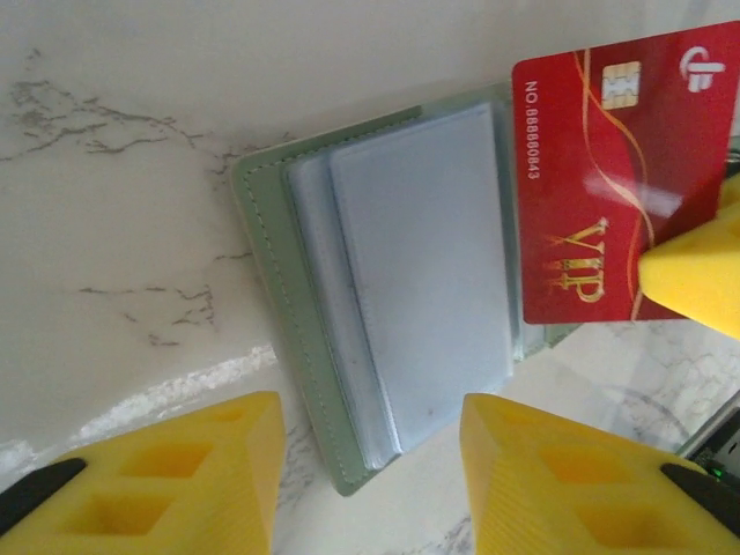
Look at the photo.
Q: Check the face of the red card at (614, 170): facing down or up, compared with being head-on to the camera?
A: Down.
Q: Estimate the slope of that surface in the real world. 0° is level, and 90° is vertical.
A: 45 deg.
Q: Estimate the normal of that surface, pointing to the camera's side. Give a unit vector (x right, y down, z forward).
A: [-0.16, 0.49, -0.86]
